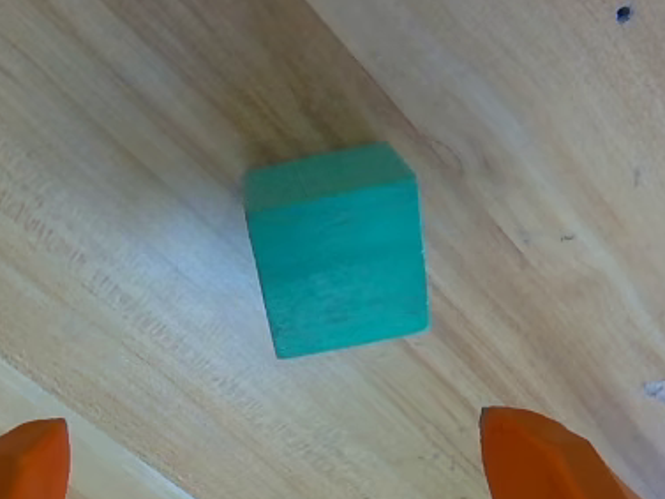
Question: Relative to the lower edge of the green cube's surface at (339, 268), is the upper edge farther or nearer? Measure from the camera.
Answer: nearer

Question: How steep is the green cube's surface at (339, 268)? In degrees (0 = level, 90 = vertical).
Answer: 2°

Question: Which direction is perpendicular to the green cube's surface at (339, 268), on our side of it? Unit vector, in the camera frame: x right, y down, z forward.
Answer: x=0.11, y=0.37, z=-0.92

